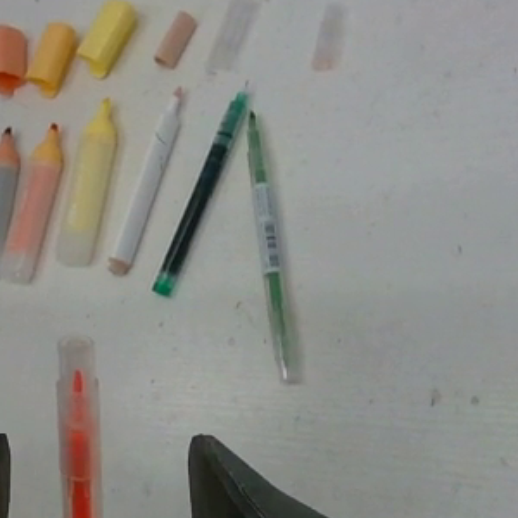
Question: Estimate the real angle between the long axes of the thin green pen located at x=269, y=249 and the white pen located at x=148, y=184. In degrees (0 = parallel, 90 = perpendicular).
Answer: 26 degrees

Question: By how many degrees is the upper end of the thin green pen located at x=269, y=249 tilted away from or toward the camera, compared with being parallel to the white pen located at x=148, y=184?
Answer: away by 7 degrees

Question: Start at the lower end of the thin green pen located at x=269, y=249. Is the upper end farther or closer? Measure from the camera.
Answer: farther

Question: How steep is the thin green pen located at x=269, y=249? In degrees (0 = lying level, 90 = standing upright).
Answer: 2 degrees

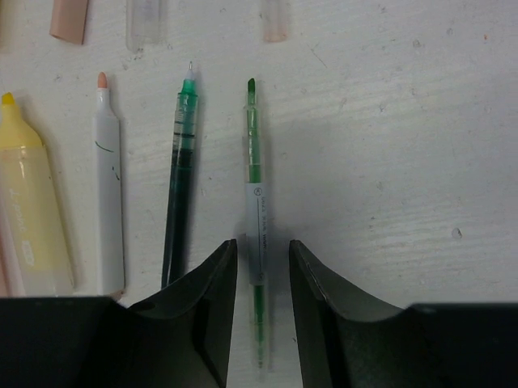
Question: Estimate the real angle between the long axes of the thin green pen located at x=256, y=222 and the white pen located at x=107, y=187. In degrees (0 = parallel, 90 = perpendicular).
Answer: 4 degrees

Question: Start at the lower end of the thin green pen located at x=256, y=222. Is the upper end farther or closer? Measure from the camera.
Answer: closer

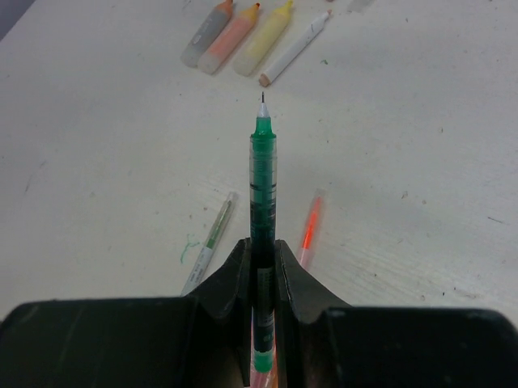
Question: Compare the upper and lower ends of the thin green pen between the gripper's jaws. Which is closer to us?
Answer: upper

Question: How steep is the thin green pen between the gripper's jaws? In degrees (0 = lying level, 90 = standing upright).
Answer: 40 degrees

